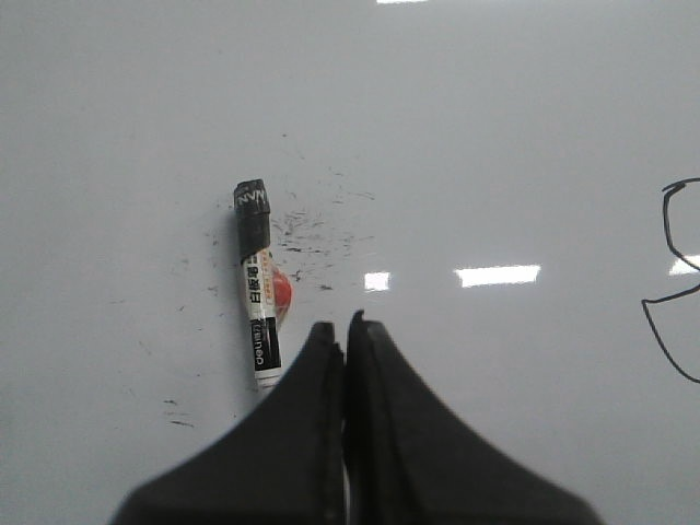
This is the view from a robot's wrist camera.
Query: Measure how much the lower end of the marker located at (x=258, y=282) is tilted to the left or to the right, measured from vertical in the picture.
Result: To the right by 6 deg
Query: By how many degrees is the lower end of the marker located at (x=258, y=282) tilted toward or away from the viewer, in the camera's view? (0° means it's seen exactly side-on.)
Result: Toward the viewer by 4 deg
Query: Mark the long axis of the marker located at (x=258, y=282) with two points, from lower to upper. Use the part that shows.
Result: (x=269, y=387) and (x=247, y=180)
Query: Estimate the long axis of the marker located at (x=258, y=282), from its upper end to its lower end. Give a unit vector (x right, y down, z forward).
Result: x=0.13, y=0.99, z=-0.08
